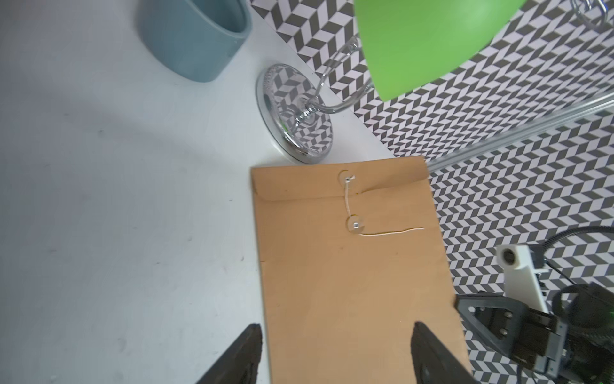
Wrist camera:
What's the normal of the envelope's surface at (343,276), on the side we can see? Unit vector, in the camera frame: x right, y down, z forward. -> (0.05, -0.22, -0.97)
